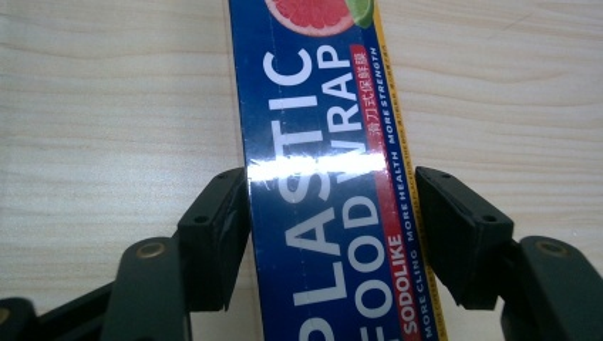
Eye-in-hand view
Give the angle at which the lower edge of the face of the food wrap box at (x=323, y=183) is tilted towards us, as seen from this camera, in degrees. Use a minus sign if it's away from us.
10
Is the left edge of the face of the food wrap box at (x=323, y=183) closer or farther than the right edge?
Closer
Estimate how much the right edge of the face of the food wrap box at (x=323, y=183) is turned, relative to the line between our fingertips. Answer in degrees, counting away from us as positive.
6
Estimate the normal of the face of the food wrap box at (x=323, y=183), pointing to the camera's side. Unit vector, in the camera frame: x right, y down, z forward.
x=0.10, y=-0.22, z=-0.97
